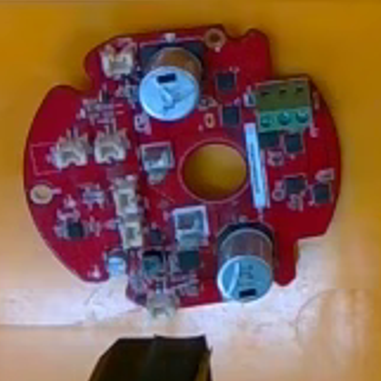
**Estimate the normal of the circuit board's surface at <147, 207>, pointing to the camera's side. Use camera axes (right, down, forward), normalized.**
x=-0.10, y=0.52, z=-0.85

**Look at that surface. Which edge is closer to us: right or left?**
The right edge.

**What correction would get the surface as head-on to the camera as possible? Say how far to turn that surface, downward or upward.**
Turn it upward by 32 degrees.

